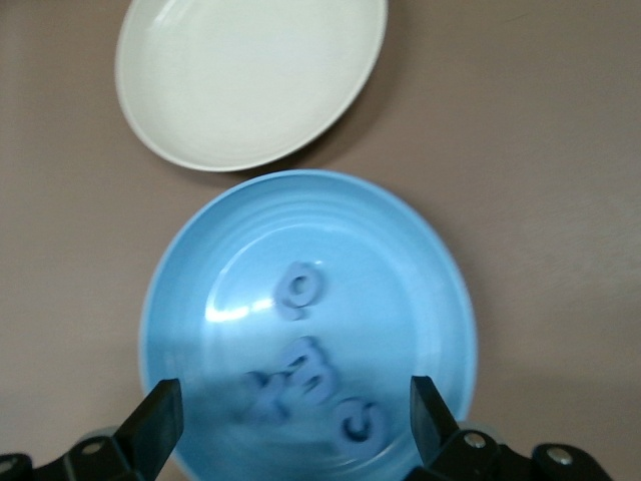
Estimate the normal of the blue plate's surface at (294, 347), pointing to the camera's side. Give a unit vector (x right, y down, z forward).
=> (-0.26, -0.18, -0.95)
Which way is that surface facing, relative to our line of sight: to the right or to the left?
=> to the left
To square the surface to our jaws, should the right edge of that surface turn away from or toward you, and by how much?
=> turn it away from me by 15 degrees
